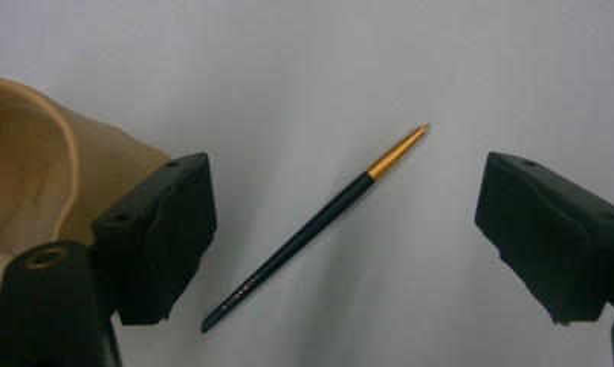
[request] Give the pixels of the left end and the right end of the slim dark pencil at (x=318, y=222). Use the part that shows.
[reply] (x=200, y=328) and (x=428, y=124)
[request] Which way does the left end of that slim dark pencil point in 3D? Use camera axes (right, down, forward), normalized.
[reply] (-0.75, 0.66, -0.01)
